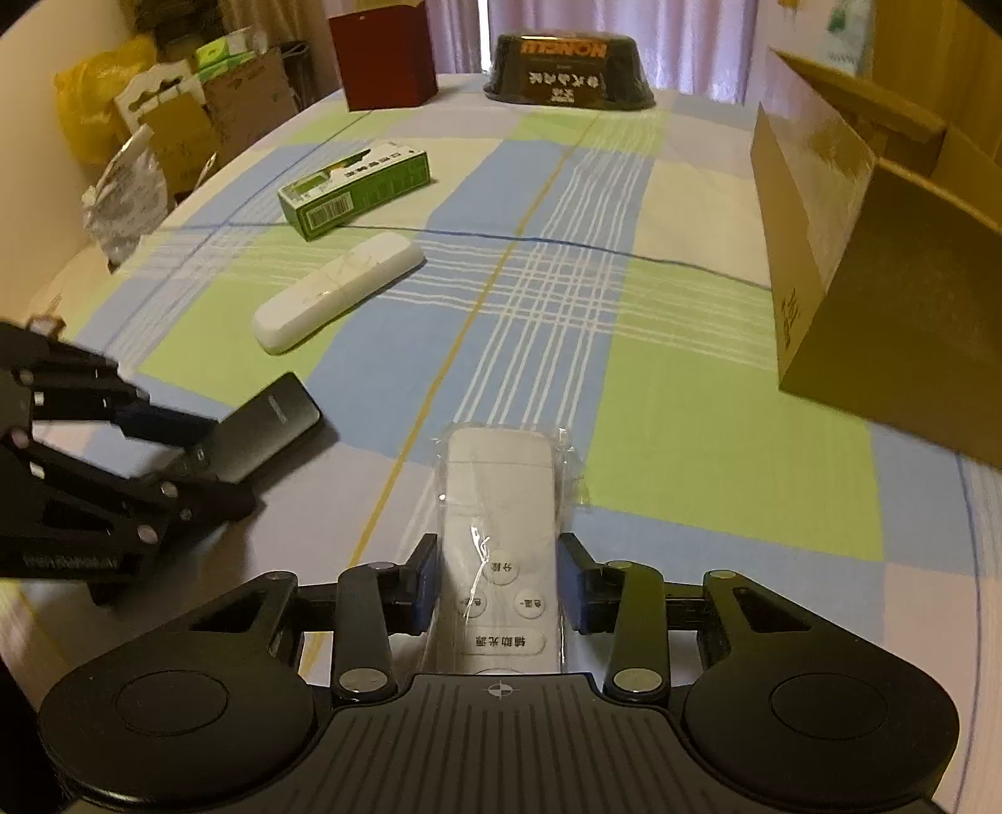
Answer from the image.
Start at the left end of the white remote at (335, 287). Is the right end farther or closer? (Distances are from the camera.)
Farther
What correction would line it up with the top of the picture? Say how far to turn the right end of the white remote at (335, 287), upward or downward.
Turn it down by 32 degrees
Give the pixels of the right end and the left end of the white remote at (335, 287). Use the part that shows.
(416, 240) and (257, 339)
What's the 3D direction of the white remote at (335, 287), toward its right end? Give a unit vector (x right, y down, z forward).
(0.74, -0.57, 0.36)
